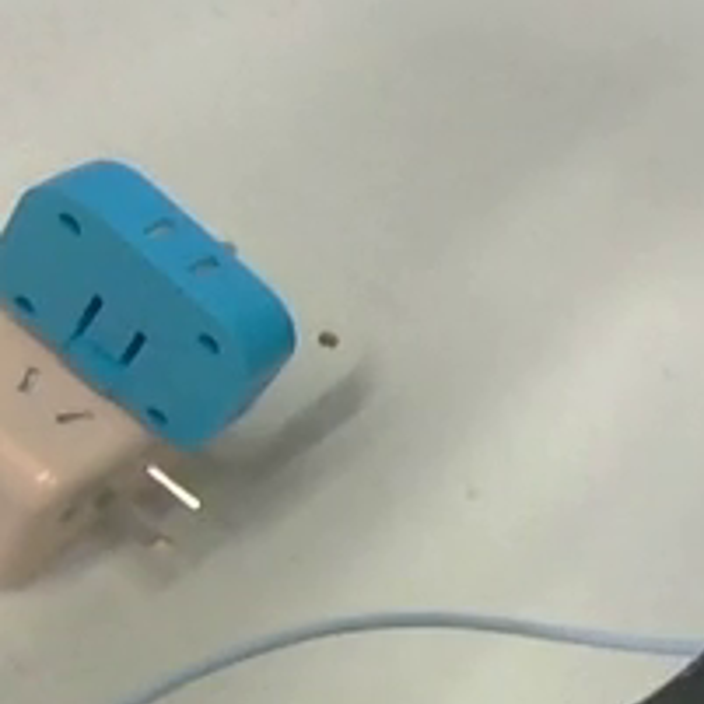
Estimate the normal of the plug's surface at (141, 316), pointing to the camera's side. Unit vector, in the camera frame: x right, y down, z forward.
x=-0.61, y=0.50, z=-0.61
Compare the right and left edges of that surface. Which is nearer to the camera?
right
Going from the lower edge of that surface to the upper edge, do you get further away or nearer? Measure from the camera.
nearer
